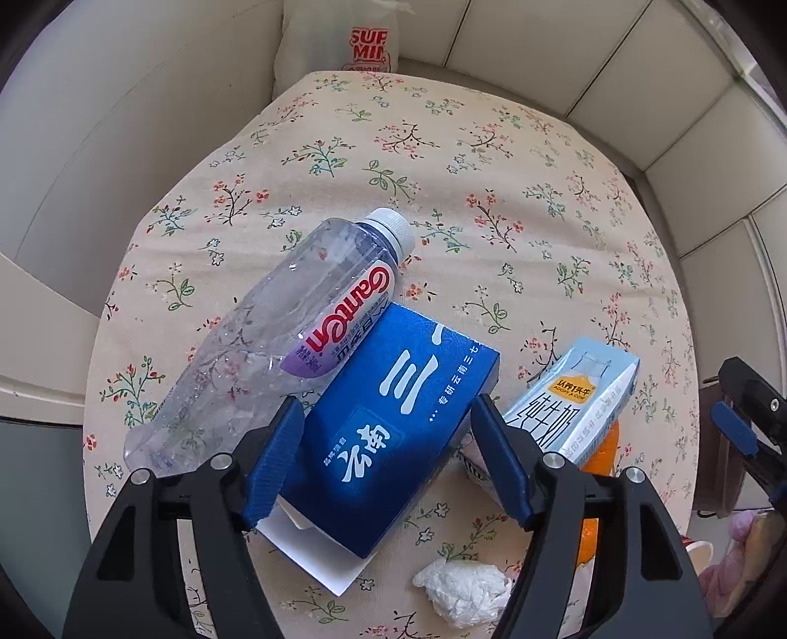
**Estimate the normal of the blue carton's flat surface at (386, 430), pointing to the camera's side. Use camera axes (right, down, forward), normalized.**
x=-0.04, y=-0.42, z=-0.91

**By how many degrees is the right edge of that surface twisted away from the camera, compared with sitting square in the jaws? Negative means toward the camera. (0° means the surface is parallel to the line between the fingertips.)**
-4

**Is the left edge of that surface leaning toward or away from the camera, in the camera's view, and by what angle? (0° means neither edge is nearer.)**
4 deg away from the camera

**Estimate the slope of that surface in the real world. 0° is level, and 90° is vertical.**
15 deg

